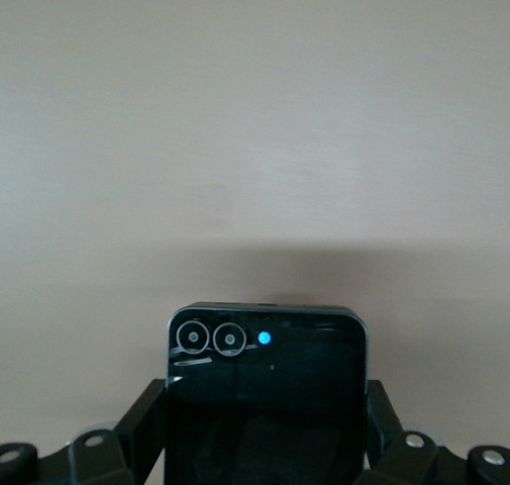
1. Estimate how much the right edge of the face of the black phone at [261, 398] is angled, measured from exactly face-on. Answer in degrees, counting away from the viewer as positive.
-8
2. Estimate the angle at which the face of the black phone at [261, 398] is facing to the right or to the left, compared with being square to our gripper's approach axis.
3 degrees left
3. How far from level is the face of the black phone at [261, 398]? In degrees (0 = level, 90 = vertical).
7 degrees
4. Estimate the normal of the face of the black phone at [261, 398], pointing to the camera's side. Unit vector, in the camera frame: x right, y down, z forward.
[-0.14, -0.03, -0.99]
